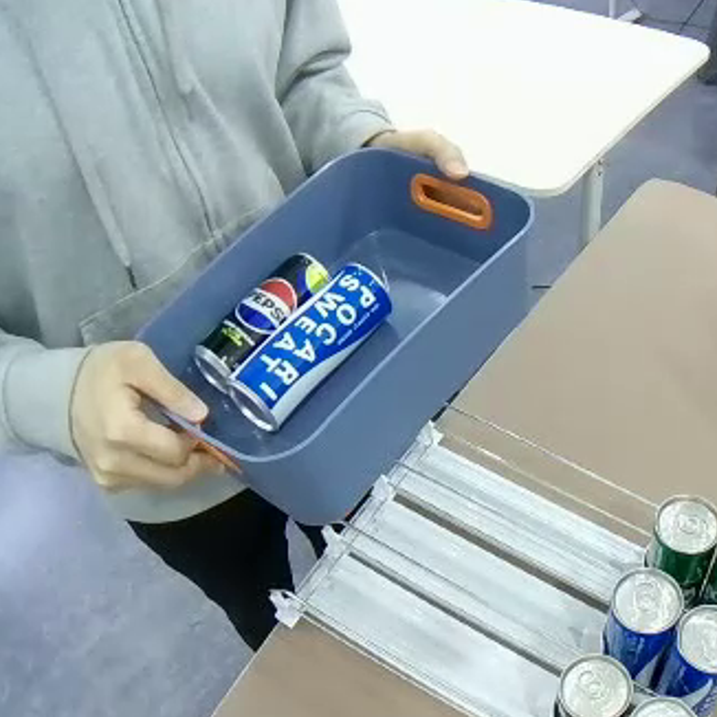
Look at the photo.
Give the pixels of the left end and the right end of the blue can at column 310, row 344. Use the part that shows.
column 242, row 412 and column 380, row 278
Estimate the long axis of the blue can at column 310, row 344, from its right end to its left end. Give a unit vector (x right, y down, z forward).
x=-0.66, y=0.65, z=-0.37
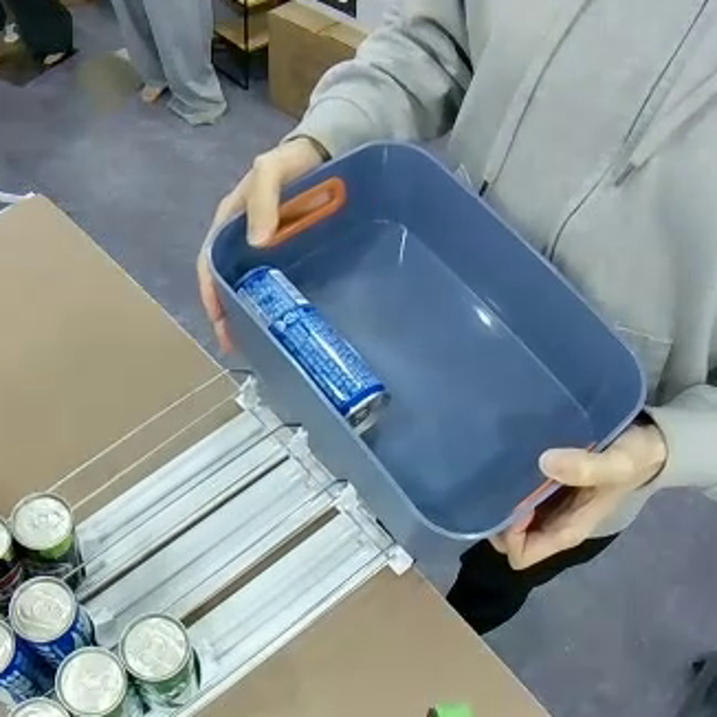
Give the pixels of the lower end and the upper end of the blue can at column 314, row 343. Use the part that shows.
column 379, row 416 and column 249, row 272
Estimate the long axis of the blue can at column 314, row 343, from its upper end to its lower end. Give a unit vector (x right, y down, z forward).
x=0.63, y=0.70, z=-0.34
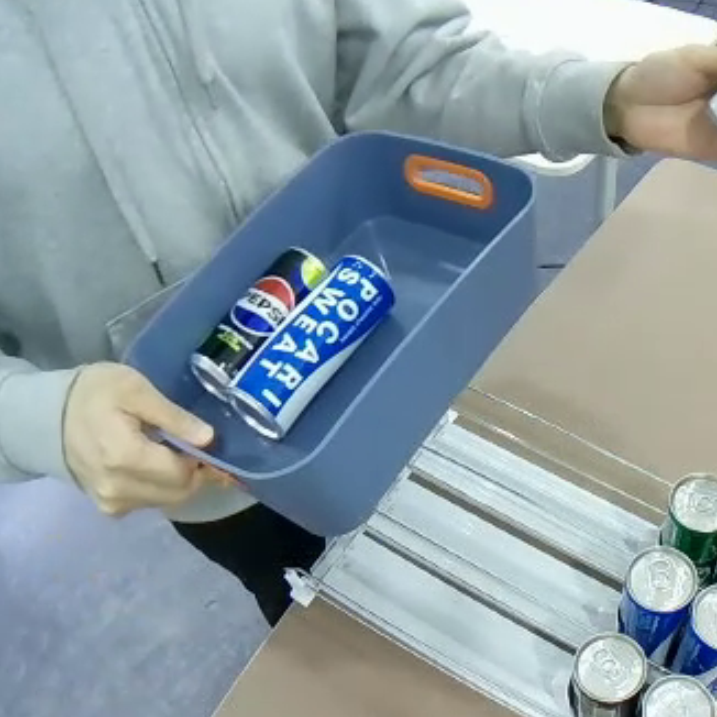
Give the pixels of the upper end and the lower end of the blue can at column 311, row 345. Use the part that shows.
column 377, row 268 and column 248, row 424
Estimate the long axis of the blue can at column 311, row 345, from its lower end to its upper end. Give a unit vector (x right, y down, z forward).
x=0.58, y=-0.72, z=0.37
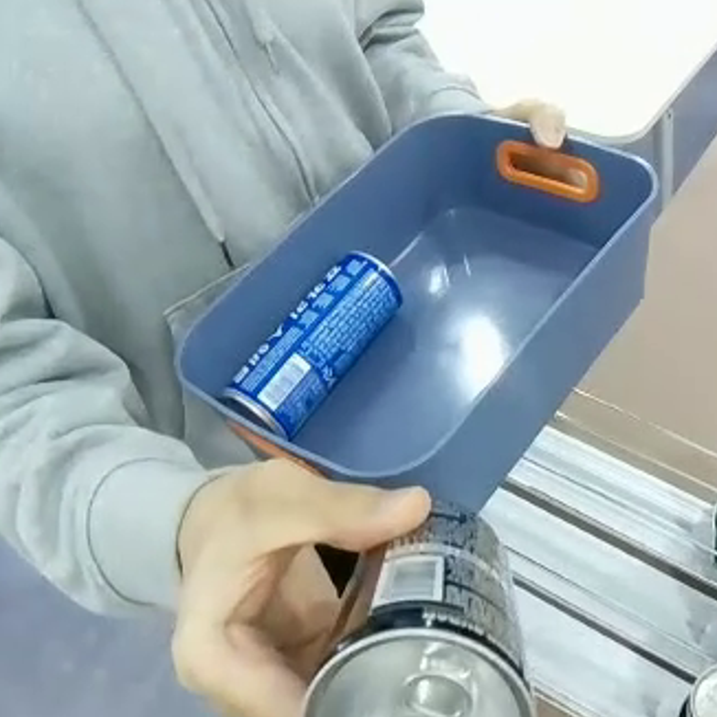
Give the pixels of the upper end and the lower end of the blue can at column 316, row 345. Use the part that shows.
column 384, row 266 and column 250, row 425
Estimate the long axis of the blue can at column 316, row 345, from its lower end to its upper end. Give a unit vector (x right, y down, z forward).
x=0.58, y=-0.72, z=0.39
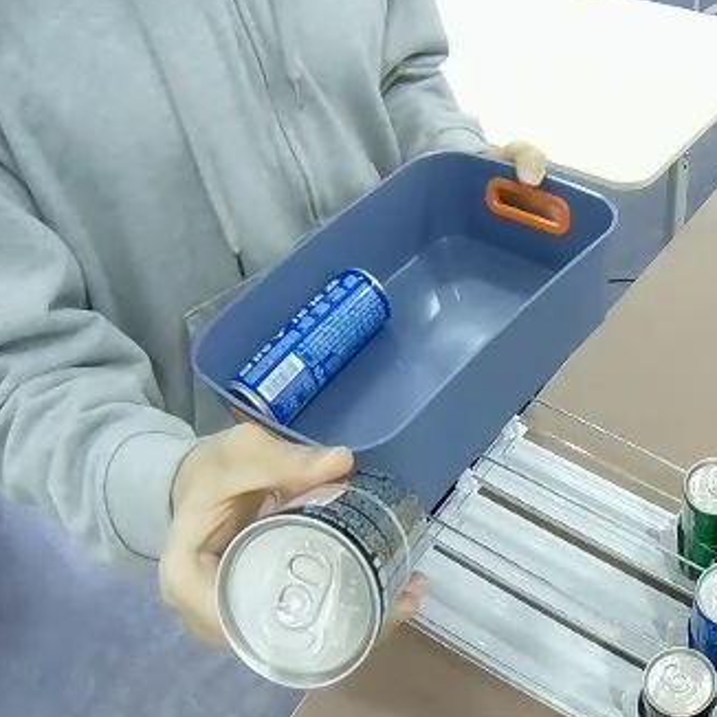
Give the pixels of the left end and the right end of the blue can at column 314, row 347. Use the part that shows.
column 251, row 411 and column 380, row 285
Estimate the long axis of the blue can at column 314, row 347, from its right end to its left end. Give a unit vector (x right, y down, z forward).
x=-0.65, y=0.63, z=-0.42
